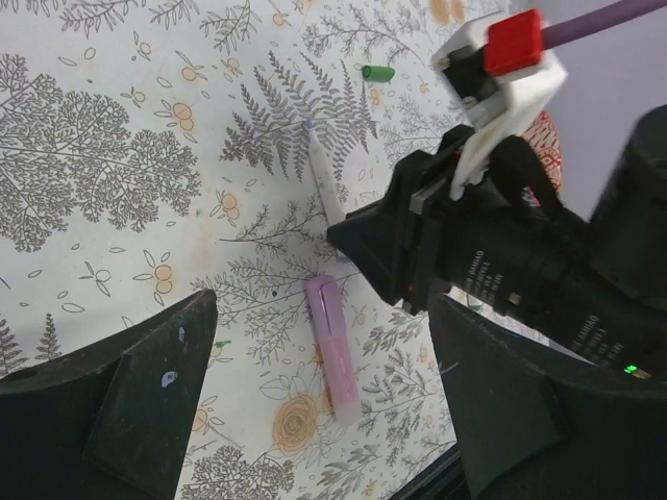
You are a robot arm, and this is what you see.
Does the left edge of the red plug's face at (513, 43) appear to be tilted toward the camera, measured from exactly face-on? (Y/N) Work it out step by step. Normal (right, down, forward): (-0.69, -0.03, -0.72)
Result: N
